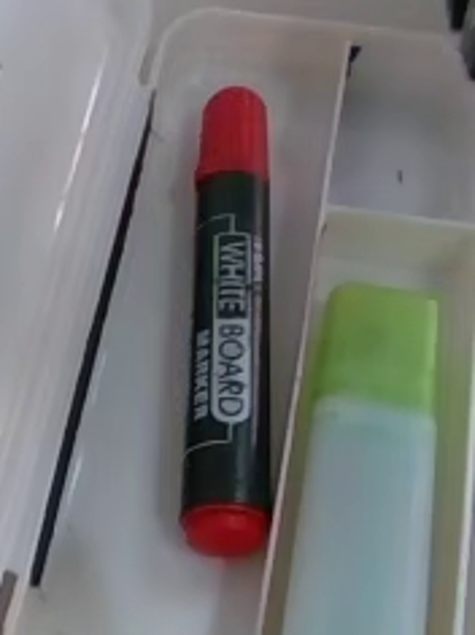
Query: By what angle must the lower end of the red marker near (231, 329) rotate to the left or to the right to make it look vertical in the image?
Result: Turn it right by 1°
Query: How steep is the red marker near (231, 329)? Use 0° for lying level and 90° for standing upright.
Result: 1°
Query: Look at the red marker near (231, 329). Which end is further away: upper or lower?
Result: Upper
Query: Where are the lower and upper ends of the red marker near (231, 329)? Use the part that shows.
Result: (229, 558) and (233, 88)
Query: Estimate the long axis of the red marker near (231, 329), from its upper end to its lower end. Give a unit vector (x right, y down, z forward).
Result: (0.00, 0.82, -0.58)
